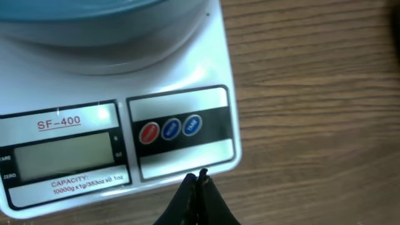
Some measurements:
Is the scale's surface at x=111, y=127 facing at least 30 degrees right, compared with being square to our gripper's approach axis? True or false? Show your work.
Normal (right, down, forward): (0.24, 0.06, -0.97)
Fingers: (0.01, -0.44, 0.90)
Result: false
